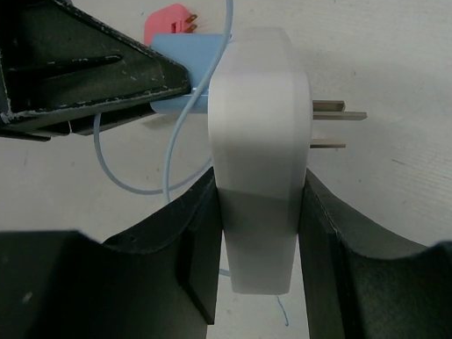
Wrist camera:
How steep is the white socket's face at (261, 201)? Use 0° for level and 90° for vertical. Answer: 58°
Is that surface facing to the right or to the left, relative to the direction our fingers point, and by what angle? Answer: 0°
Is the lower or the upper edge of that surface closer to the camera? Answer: upper
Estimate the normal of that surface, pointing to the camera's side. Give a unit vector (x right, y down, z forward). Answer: (-0.08, 0.69, -0.72)
